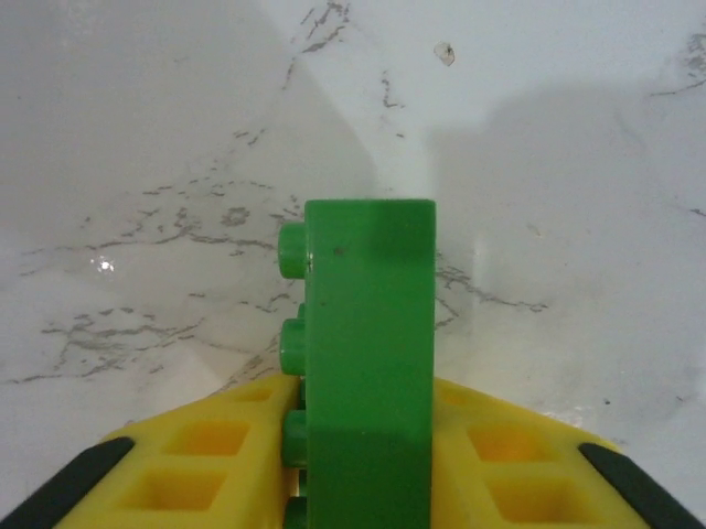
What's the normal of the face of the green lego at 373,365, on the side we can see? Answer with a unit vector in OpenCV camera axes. x=-0.04, y=0.10, z=-0.99
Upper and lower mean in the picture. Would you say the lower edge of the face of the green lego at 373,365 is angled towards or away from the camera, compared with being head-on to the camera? Away.
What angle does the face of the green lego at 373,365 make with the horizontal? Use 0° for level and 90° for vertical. 7°.
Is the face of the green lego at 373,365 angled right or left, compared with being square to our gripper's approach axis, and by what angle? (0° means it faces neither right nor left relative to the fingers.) 1° left.
